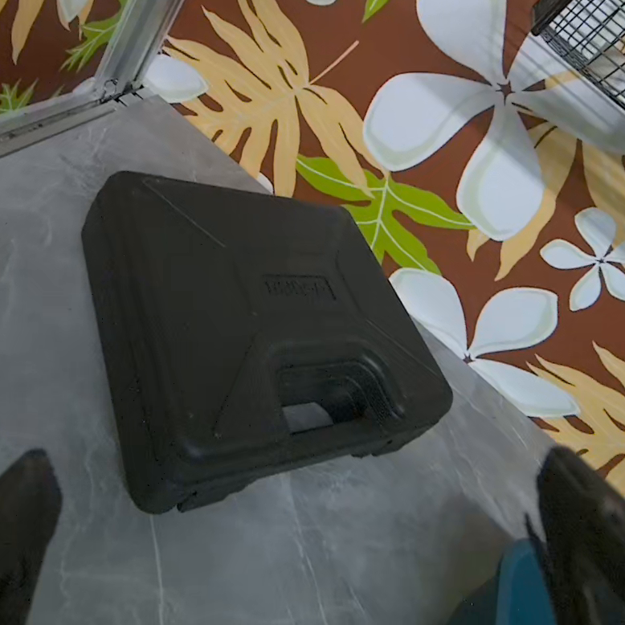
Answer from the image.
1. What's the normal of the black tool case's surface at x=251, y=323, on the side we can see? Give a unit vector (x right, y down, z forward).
[0.56, -0.57, -0.60]
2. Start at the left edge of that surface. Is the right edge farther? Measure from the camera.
yes
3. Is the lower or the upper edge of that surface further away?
the upper edge
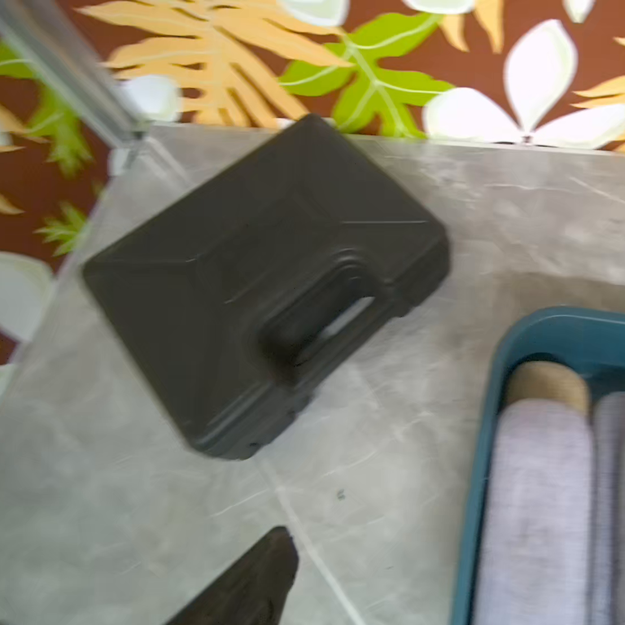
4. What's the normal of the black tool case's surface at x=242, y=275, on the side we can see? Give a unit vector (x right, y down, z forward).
[-0.35, -0.43, -0.83]
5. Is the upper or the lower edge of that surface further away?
the upper edge
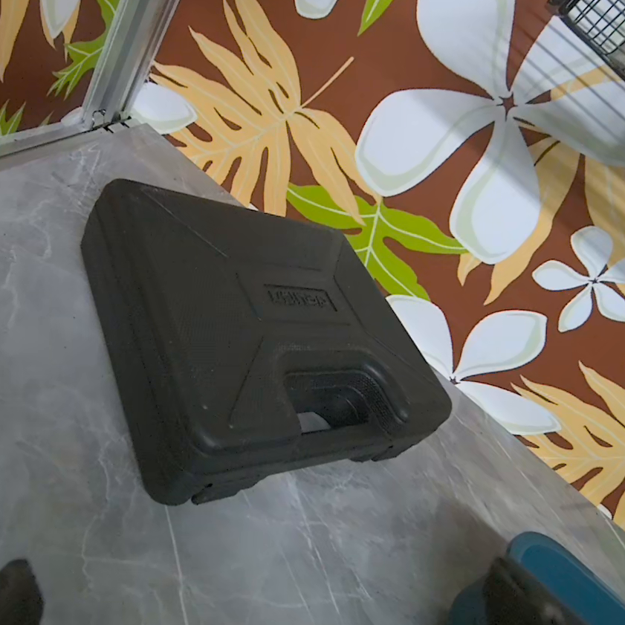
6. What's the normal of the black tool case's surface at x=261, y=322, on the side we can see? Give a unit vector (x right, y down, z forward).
[0.58, -0.63, -0.51]
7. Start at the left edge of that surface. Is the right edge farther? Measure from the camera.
yes
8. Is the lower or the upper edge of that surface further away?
the upper edge
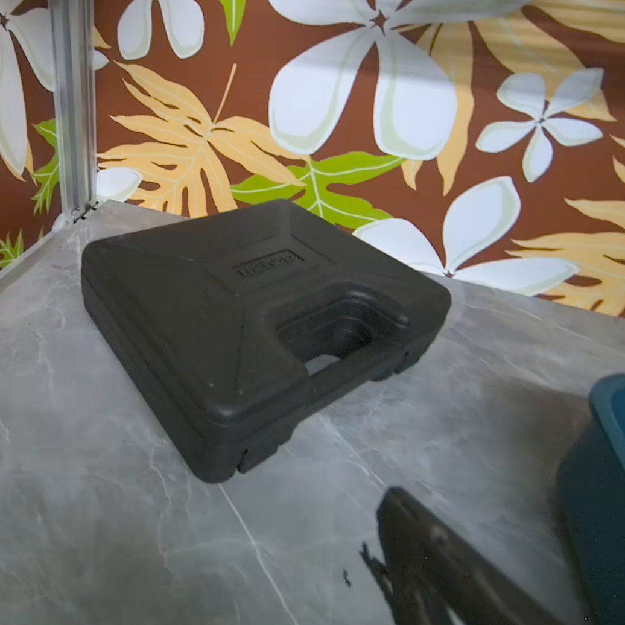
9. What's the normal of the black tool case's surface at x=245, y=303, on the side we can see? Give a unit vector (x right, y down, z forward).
[0.27, -0.78, -0.56]
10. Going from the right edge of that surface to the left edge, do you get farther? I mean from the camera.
no
